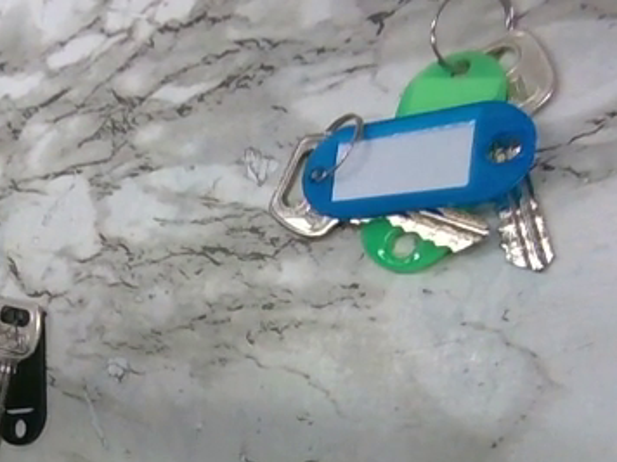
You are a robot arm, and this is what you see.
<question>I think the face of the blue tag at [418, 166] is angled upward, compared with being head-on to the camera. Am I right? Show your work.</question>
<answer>Normal (right, down, forward): (-0.38, -0.28, -0.88)
Result: yes</answer>
